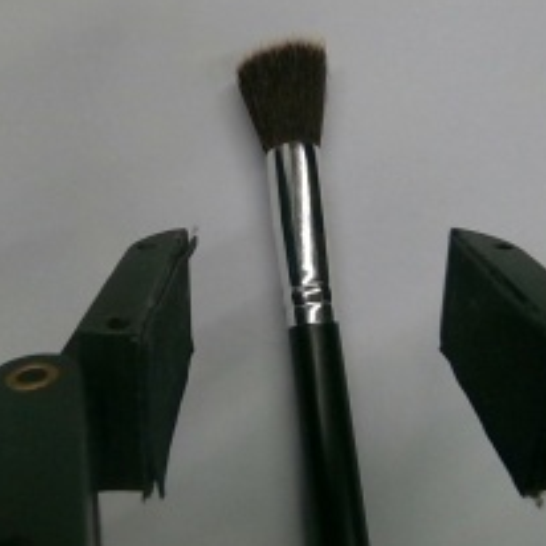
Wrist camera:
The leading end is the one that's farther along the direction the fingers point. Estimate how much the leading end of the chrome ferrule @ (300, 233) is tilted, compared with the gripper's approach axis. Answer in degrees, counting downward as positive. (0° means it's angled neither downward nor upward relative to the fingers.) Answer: -52
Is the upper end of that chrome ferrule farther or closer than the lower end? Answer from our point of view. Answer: farther
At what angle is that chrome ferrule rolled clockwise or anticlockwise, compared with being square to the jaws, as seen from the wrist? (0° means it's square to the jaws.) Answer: 6° anticlockwise
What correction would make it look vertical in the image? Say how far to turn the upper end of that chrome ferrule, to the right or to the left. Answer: turn it 7° right
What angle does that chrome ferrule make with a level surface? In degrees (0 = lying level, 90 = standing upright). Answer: 1°
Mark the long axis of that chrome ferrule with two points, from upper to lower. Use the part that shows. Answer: (289, 143) and (311, 324)
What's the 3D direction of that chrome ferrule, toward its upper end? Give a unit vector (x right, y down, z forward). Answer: [-0.09, -0.95, 0.29]
